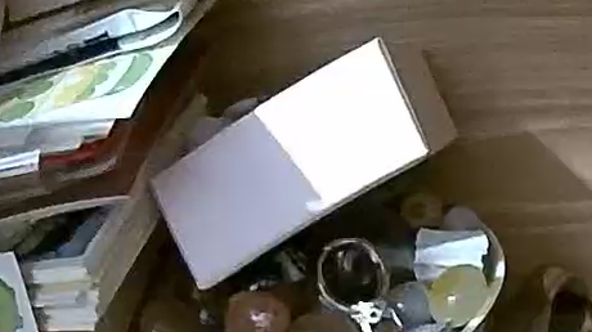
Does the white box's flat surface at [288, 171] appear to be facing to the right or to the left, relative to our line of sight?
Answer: Left
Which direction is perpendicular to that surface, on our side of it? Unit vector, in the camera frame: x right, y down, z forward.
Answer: x=-0.26, y=0.14, z=-0.95
